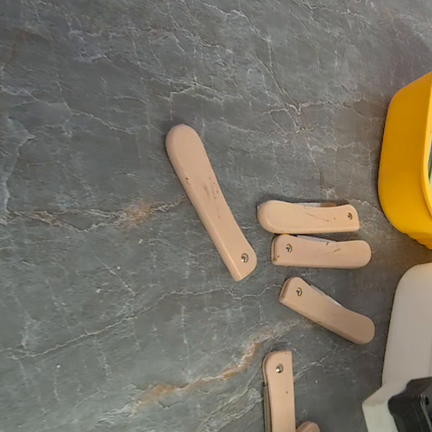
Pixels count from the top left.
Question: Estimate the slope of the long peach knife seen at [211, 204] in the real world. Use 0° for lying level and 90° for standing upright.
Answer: 2 degrees.

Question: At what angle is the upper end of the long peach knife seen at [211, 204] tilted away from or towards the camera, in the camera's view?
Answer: Towards the camera by 7 degrees.

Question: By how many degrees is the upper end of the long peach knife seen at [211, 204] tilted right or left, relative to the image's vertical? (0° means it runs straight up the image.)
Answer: Left by 27 degrees.

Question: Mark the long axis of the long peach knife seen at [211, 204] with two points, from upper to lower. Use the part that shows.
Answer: [172, 127] and [247, 276]

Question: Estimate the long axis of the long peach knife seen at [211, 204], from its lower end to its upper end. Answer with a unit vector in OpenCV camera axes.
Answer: [-0.45, -0.88, -0.14]

